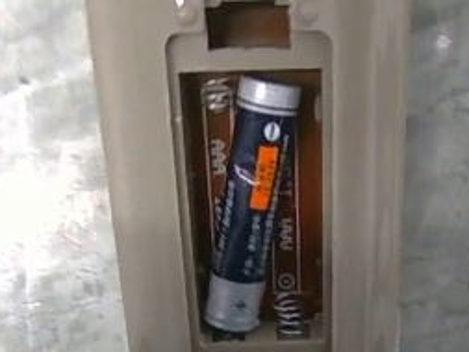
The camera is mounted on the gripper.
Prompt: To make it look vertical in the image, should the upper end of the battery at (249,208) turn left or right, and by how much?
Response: turn it left by 10°

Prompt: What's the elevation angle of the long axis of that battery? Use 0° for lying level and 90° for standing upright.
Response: 2°

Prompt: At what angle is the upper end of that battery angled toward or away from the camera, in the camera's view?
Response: toward by 19°

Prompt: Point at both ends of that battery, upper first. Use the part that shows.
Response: (271,80) and (229,332)

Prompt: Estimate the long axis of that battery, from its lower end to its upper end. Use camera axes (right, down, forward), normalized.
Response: x=0.16, y=-0.95, z=-0.27

